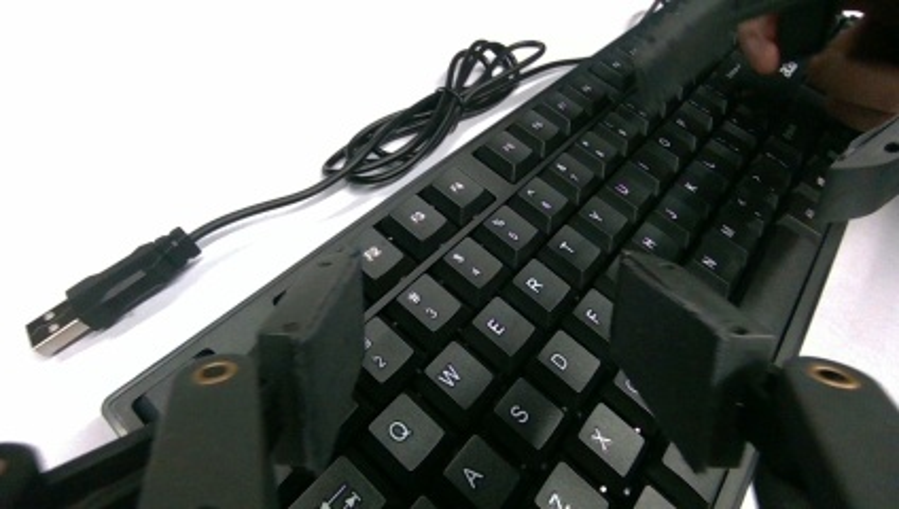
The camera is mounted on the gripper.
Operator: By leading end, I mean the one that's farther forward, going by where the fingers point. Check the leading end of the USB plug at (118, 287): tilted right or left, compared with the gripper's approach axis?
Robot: right
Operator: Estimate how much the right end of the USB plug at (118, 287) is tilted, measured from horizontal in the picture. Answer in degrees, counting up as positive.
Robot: 33
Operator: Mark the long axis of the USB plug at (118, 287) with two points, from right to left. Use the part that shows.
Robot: (192, 238) and (29, 346)
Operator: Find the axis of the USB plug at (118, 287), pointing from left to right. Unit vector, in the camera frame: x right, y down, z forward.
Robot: x=0.67, y=-0.61, z=0.43
